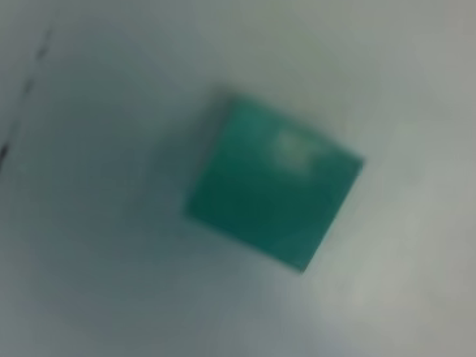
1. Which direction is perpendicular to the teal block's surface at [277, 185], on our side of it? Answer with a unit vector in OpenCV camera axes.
(-0.10, 0.26, -0.96)
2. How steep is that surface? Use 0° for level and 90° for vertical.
13 deg
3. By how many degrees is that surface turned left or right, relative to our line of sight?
3 deg left
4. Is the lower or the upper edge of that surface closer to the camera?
the upper edge
